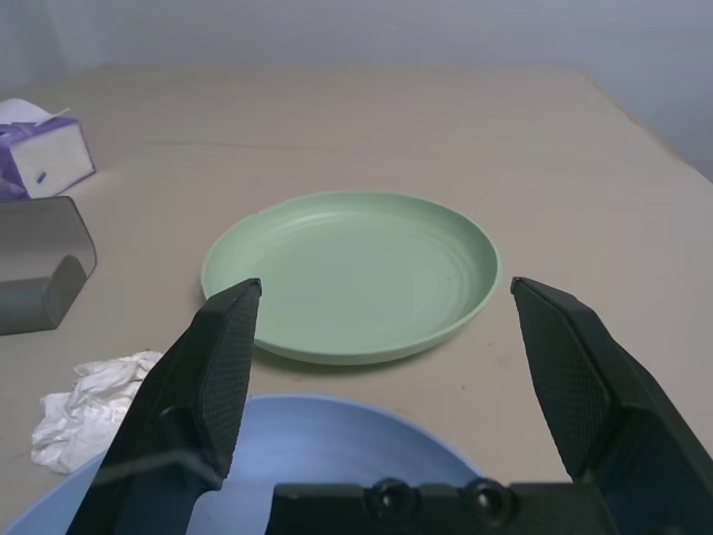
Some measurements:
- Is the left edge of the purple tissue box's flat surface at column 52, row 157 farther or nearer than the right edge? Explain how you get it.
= Normal (right, down, forward): (0.98, 0.08, -0.17)
Result: Nearer
